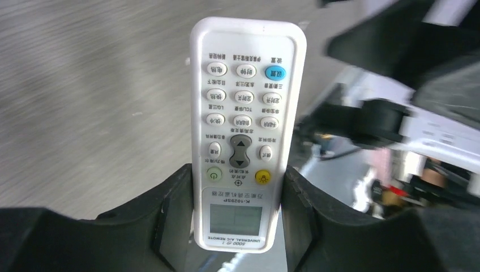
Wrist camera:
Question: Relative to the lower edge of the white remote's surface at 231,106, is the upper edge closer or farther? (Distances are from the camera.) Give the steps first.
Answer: Normal (right, down, forward): x=0.00, y=0.39, z=-0.92
Result: closer

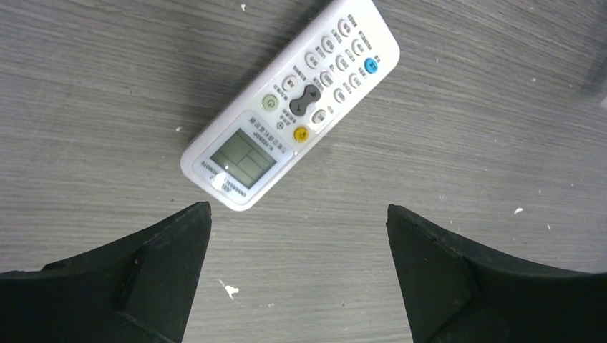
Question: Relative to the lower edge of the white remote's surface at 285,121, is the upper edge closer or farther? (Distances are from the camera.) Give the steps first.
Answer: Normal (right, down, forward): x=0.30, y=0.39, z=-0.87
Result: closer

